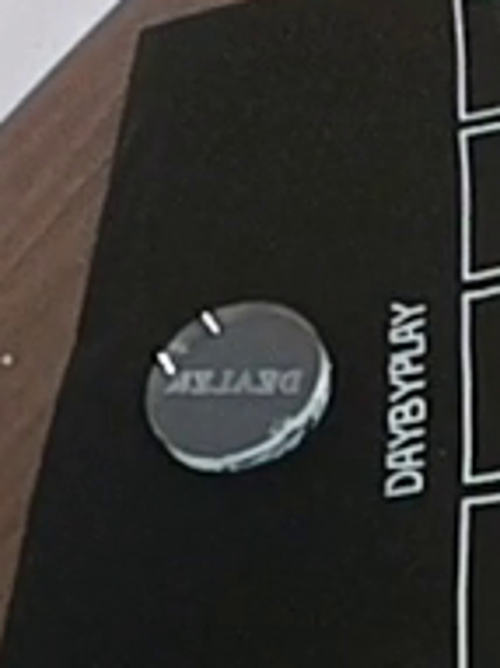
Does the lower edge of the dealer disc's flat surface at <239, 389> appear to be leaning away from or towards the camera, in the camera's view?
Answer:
Towards the camera.
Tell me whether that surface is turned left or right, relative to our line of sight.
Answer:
Left.
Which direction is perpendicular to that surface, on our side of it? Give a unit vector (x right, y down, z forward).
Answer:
[-0.32, -0.56, -0.77]
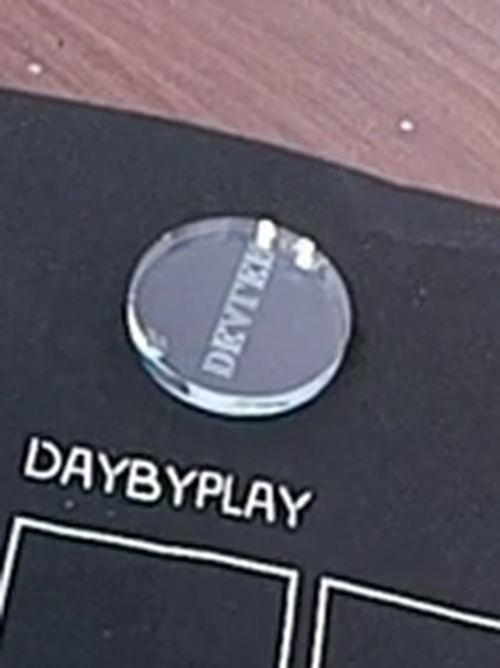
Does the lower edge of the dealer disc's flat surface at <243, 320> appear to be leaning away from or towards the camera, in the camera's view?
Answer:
Towards the camera.
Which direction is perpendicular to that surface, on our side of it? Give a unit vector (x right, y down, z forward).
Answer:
[0.14, -0.52, -0.84]
